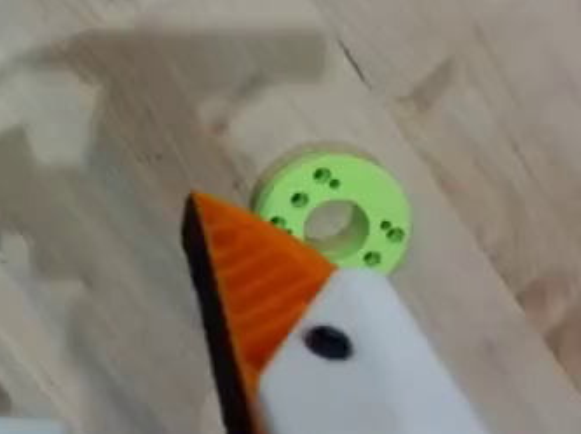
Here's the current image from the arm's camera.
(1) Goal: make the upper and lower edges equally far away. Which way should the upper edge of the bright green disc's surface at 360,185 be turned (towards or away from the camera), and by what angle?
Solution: Turn it away from the camera by 12°.
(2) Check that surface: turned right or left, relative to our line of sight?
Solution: Right.
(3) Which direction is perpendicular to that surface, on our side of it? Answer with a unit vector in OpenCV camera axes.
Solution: x=0.28, y=0.24, z=-0.93
